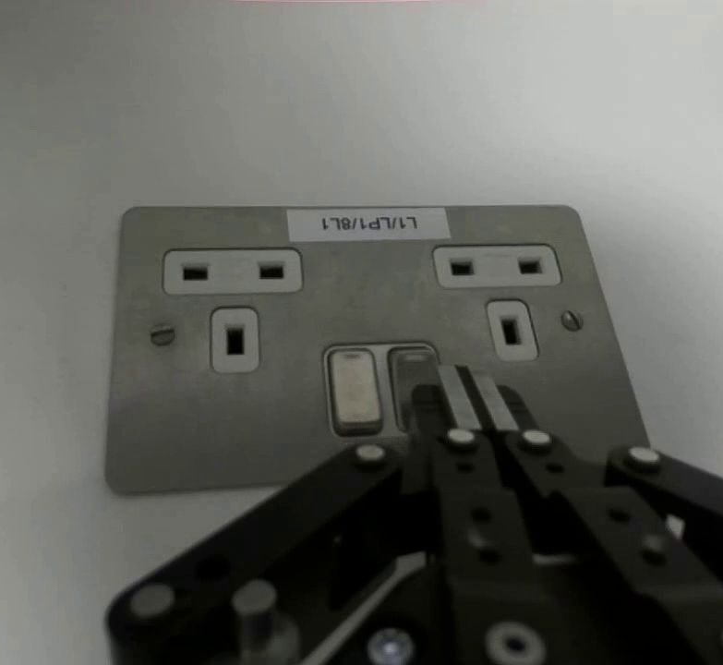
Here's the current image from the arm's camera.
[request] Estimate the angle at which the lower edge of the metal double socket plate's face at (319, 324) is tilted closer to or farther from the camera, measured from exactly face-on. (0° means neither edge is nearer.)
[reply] 26° closer to the camera
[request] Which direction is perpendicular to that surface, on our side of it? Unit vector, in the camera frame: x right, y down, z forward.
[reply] (0.14, -0.43, -0.89)
